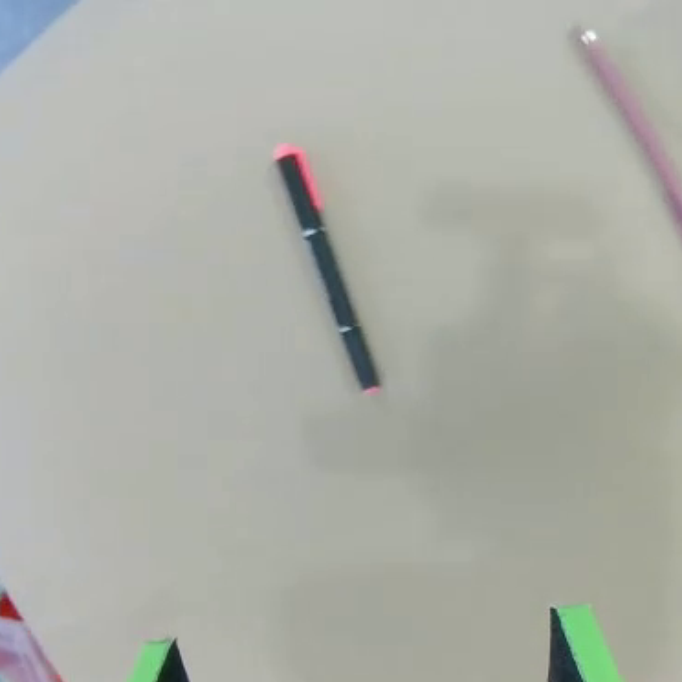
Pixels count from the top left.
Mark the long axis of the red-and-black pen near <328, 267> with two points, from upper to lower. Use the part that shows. <284, 144> and <372, 391>
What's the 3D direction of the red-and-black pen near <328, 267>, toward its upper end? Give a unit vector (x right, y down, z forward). (-0.33, -0.94, 0.03)
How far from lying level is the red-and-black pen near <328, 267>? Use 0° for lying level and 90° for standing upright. 0°
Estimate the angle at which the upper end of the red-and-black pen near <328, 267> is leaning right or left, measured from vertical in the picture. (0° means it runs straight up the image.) 20° left
